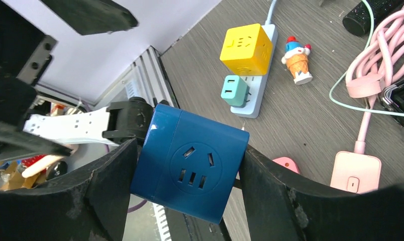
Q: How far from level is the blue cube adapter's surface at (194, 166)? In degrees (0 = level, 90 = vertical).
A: 39°.
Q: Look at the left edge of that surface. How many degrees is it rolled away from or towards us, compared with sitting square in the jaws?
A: Away by 1°.
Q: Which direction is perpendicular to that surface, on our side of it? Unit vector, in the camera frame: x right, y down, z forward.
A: (0.02, -0.02, -1.00)
